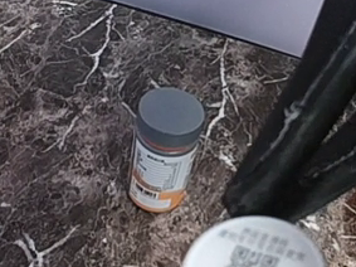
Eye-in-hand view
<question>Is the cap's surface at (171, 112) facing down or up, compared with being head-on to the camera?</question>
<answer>up</answer>
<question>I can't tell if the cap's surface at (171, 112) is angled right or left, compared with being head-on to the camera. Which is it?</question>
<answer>right</answer>
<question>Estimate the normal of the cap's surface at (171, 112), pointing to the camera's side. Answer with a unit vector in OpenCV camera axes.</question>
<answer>[0.16, -0.65, -0.74]</answer>
